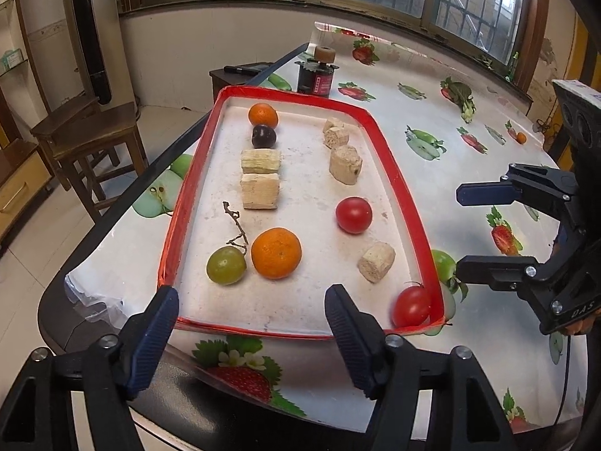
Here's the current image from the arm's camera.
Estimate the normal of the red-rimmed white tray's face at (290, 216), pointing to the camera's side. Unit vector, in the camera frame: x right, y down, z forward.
x=0.21, y=-0.58, z=-0.79
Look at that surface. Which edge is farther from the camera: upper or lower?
Upper.
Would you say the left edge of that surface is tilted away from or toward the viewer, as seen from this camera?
Toward.
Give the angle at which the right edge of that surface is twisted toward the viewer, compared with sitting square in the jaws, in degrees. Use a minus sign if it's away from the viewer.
-3
